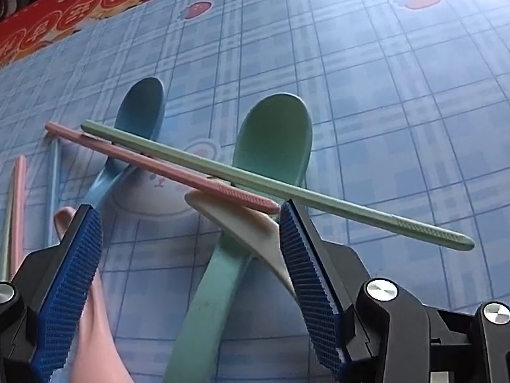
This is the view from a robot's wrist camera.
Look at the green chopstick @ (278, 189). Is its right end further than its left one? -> No.
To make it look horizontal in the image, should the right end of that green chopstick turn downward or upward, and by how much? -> Turn it 17 degrees upward.
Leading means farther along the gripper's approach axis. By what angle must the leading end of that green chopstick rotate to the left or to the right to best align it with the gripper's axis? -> Turn it 47 degrees to the right.
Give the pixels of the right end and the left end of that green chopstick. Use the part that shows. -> (475, 246) and (81, 123)
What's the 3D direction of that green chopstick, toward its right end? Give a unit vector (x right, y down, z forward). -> (0.83, 0.28, -0.49)
